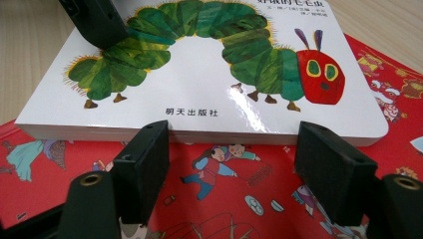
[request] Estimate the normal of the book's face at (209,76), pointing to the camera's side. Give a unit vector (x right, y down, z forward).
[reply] [0.03, -0.53, -0.85]
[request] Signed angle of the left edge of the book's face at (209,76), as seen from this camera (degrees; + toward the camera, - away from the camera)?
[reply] 2
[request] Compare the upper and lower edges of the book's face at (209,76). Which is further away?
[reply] Upper
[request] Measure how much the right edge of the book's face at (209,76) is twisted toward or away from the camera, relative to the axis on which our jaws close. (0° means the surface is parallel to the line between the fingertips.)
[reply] 1 deg away
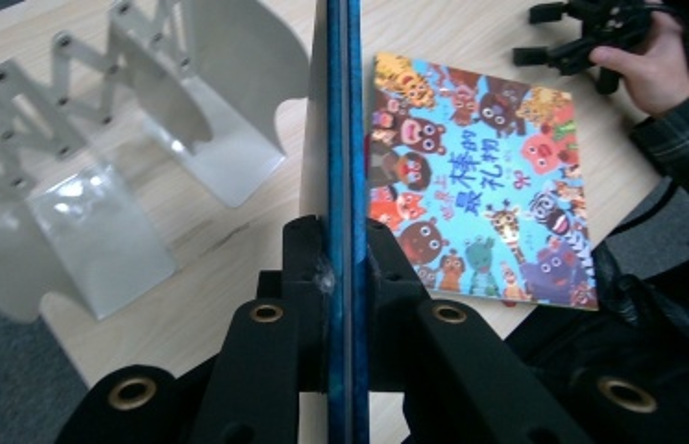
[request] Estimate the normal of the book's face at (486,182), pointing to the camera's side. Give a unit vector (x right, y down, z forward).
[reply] [0.28, -0.27, -0.92]
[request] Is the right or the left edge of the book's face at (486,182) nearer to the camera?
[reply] Left
